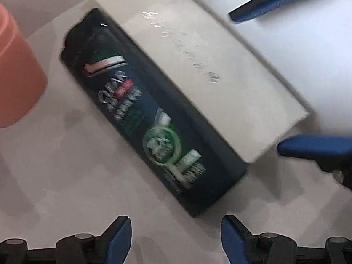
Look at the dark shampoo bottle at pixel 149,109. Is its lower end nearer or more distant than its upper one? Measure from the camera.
Nearer
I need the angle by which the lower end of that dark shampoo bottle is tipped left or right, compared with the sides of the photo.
40 deg right
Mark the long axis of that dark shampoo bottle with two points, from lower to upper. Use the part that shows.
221,196 and 76,22
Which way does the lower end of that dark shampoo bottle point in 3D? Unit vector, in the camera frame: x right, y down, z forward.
x=0.63, y=0.76, z=-0.15
